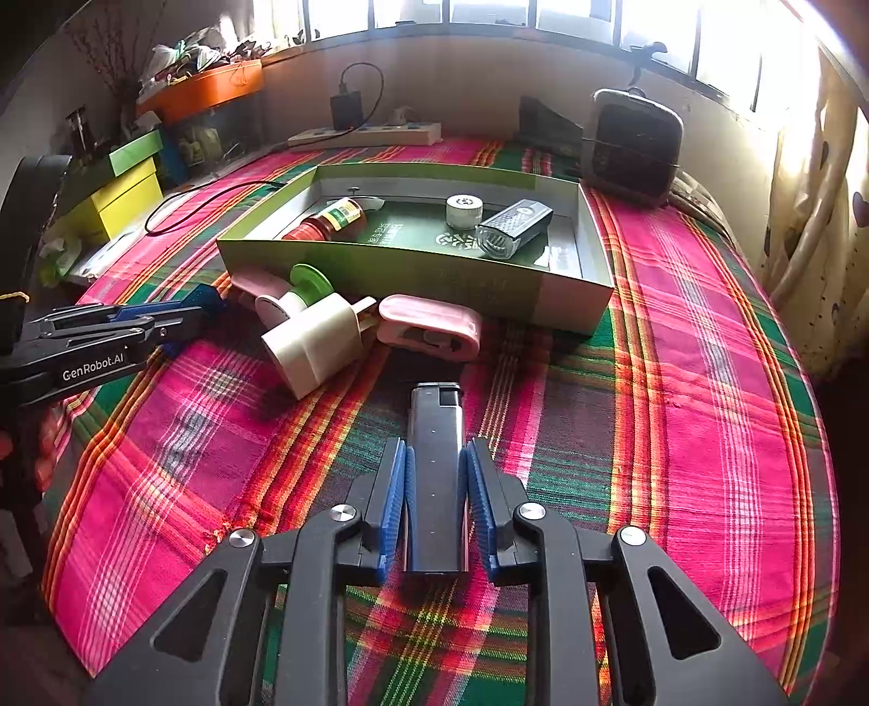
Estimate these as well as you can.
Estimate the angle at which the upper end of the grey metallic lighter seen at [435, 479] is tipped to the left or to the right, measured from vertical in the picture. 0 degrees.
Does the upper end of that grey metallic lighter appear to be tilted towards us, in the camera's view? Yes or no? No.
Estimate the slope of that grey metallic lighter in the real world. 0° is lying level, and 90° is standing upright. 2 degrees.
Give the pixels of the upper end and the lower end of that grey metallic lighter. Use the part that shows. [435, 382] and [435, 574]
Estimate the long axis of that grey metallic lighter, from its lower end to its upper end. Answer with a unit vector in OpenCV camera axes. x=0.00, y=-0.74, z=0.67
